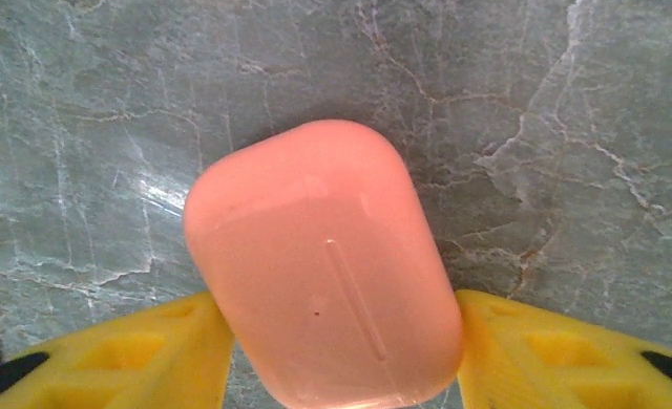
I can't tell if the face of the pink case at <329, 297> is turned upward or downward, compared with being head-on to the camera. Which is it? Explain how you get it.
Normal (right, down, forward): [-0.09, 0.42, -0.90]
Result: downward
